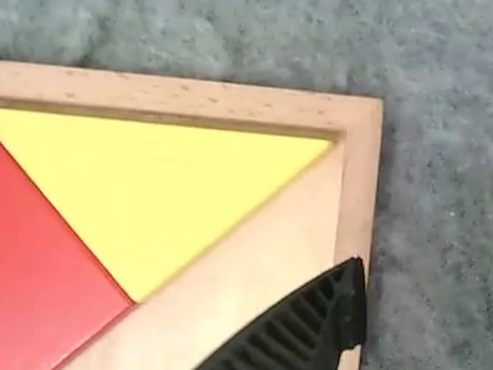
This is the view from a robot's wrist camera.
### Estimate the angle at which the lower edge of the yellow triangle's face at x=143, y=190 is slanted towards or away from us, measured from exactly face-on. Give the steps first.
Normal (right, down, forward): x=-0.29, y=0.01, z=-0.96
Result: 1 degree away

